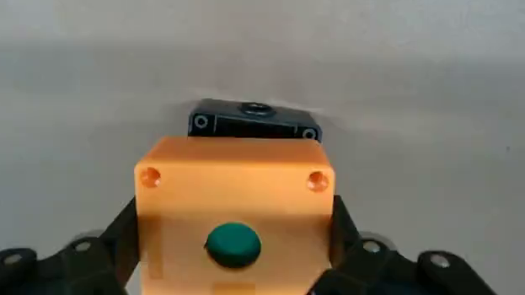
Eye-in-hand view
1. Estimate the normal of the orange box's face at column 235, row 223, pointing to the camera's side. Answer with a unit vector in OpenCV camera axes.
[0.04, 0.31, -0.95]
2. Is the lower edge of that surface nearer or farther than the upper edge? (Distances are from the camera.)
Farther.
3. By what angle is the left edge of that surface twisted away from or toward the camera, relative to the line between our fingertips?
2 degrees toward the camera.
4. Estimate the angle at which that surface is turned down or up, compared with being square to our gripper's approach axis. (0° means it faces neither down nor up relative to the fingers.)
2 degrees down.
